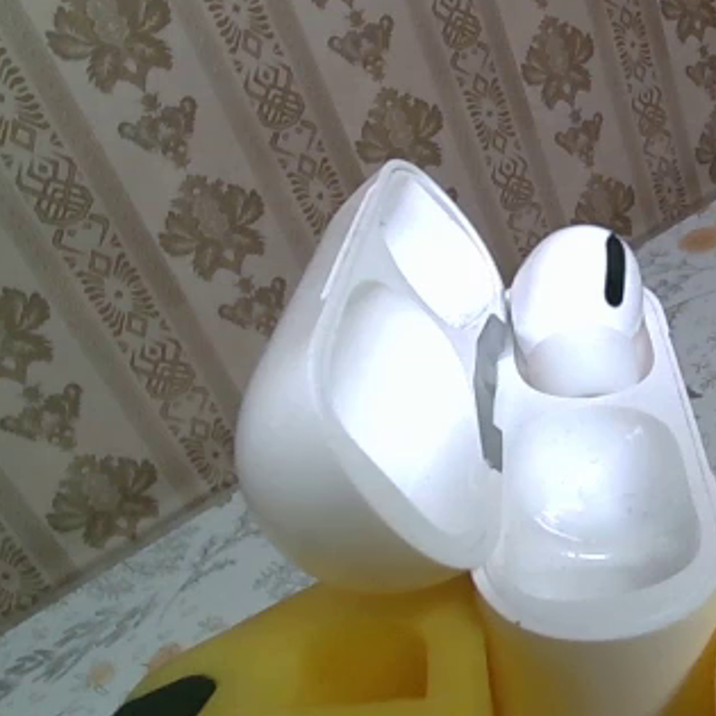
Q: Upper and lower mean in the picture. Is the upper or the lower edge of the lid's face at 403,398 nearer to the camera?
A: The lower edge
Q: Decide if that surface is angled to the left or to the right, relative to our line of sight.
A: To the right
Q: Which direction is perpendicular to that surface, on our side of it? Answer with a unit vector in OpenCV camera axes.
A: (0.72, -0.54, -0.45)
